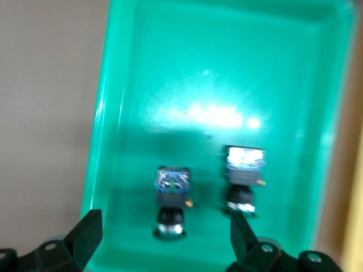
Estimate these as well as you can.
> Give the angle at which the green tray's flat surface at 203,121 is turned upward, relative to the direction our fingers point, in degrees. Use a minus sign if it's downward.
4
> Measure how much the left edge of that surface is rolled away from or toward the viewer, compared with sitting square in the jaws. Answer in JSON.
{"direction": "away", "degrees": 1}
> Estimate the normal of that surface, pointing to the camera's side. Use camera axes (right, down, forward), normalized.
(-0.02, 0.03, -1.00)
